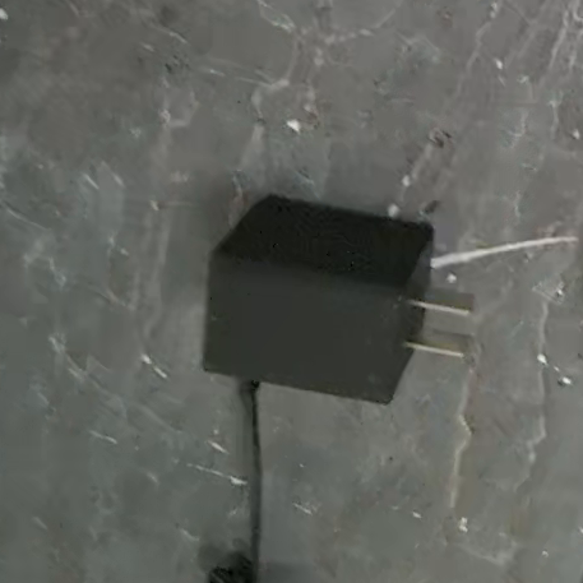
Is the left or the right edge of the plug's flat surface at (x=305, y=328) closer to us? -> the right edge
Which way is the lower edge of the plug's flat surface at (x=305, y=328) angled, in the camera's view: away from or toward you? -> away from me
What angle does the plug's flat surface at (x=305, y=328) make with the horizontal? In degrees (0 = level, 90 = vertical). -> 1°
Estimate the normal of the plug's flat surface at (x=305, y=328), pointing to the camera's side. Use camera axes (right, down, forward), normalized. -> (-0.39, 0.57, -0.73)
